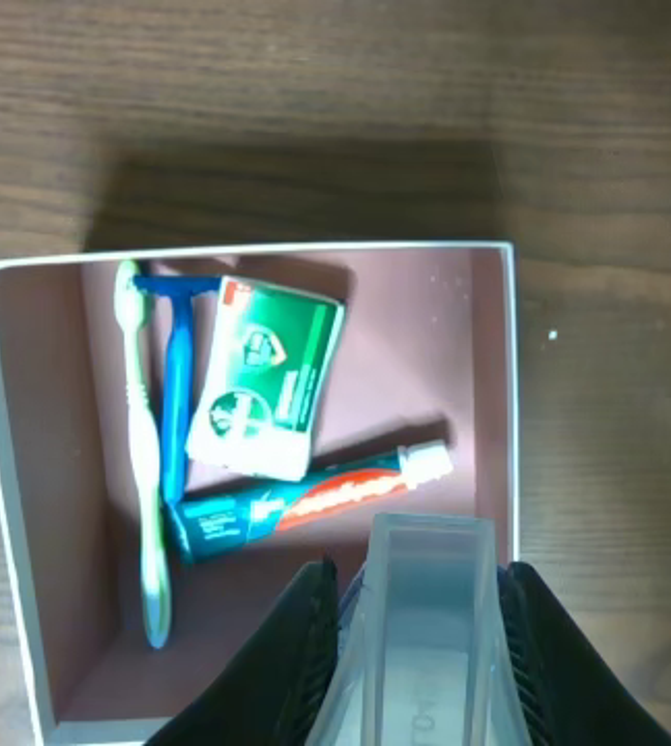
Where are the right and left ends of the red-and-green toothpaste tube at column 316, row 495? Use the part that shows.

column 448, row 454 and column 174, row 538

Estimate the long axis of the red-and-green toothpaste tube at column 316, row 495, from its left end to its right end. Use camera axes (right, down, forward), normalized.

[0.95, -0.29, -0.11]

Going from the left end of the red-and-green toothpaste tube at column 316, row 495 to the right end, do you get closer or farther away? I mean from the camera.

Closer

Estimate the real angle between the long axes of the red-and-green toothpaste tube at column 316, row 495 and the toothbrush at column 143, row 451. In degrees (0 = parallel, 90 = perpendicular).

74°

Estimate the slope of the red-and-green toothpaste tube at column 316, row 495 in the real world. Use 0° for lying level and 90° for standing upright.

1°

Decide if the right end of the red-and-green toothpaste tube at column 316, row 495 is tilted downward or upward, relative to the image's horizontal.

Up

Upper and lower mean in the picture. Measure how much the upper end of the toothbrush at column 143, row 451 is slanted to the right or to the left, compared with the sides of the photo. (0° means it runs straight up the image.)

6° left

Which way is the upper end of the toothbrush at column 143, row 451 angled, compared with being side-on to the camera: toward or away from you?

Toward

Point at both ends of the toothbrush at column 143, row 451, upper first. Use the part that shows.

column 124, row 262 and column 163, row 646

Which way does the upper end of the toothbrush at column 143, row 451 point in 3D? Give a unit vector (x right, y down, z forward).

[-0.04, -0.98, -0.20]

